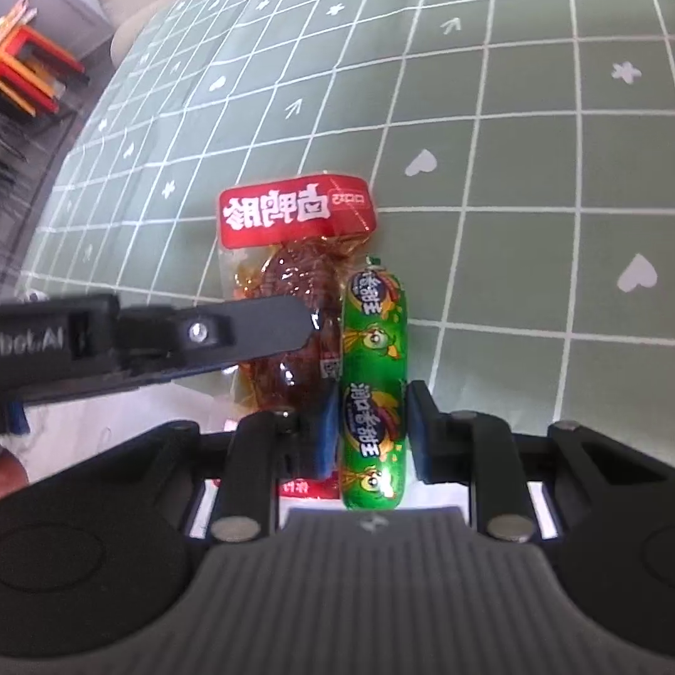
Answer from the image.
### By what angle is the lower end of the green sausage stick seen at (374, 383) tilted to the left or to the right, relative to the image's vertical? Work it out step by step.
Ends: lower (374, 508); upper (373, 257)
Result: 0 degrees

